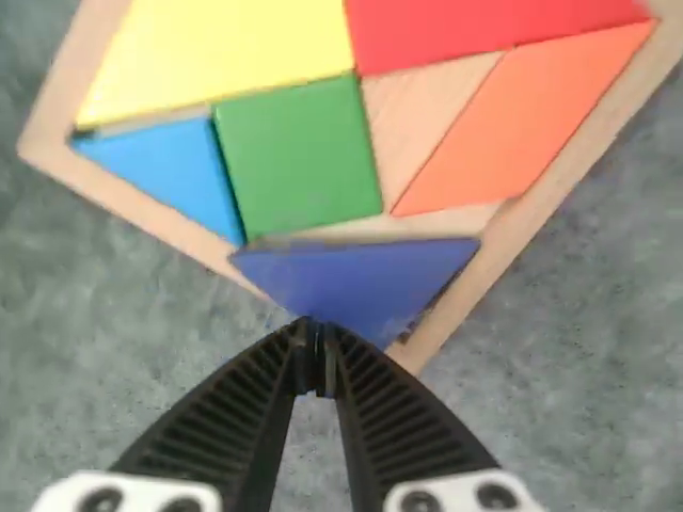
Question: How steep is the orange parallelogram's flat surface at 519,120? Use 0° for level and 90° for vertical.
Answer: 1 deg

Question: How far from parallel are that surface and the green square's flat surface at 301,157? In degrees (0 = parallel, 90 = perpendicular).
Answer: 1 deg

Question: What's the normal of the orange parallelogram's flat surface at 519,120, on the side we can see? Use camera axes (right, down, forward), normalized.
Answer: (0.02, 0.35, -0.94)

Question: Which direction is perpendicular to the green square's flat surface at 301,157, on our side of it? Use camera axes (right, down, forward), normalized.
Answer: (0.01, 0.37, -0.93)

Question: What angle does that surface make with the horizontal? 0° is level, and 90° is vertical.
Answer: 2 deg

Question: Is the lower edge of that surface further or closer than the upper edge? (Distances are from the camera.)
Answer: further

